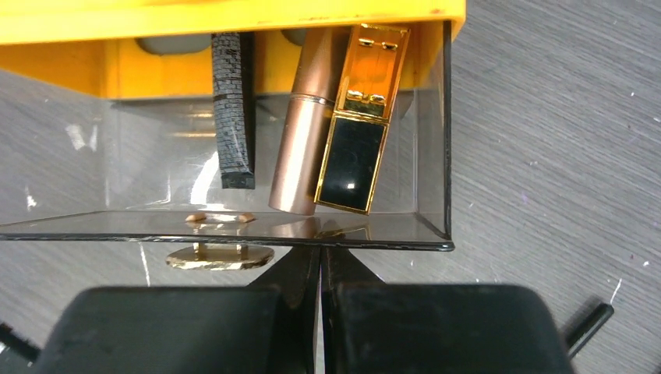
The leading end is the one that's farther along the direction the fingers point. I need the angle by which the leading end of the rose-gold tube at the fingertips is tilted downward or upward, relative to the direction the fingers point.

up by 48 degrees

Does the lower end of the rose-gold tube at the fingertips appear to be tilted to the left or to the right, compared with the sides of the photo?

left

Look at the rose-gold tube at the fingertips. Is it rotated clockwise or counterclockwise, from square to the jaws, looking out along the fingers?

CW

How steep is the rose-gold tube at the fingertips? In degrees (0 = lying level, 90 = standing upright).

4 degrees

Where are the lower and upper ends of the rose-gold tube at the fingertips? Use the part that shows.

<289, 212> and <327, 23>

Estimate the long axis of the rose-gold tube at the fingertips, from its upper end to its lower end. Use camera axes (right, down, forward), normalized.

(-0.21, 0.97, 0.12)

